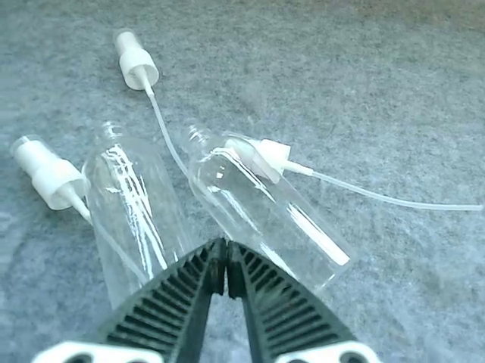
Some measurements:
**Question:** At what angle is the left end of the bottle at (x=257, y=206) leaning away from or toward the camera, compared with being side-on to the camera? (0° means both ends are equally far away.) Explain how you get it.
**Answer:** Ends: left (x=179, y=139); right (x=338, y=277)
Axis, right to left (right, down, forward): (-0.73, -0.63, 0.26)
Result: 11 degrees away

